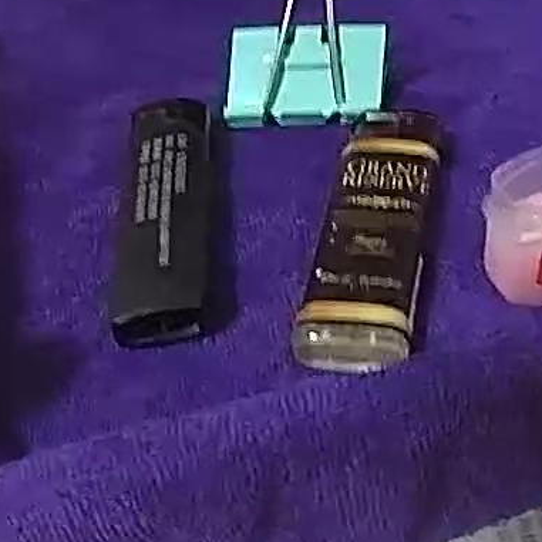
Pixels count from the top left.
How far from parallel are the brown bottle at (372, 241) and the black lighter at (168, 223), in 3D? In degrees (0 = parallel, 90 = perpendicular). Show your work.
Ends: upper (400, 109); lower (348, 374)
Axis, lower to upper (right, down, forward): x=0.18, y=-0.69, z=0.70
Other ends: upper (180, 100); lower (161, 347)
Other axis, lower to upper: x=-0.06, y=-0.68, z=0.73
Result: 14°
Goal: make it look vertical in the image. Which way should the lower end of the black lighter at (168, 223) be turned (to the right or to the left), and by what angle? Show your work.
Ends: lower (161, 347); upper (180, 100)
Result: Turn it 4° to the right
